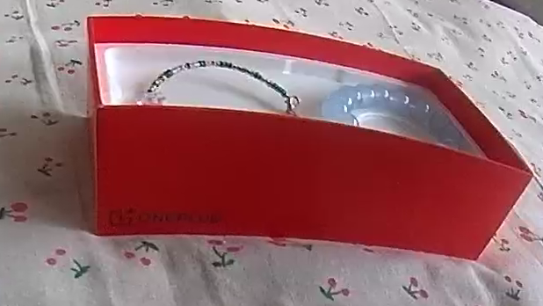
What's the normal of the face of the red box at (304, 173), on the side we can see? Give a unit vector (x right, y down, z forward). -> [0.25, 0.55, -0.80]
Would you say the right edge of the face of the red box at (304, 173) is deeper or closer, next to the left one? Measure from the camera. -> deeper
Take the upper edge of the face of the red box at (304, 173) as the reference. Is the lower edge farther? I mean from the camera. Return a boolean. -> true
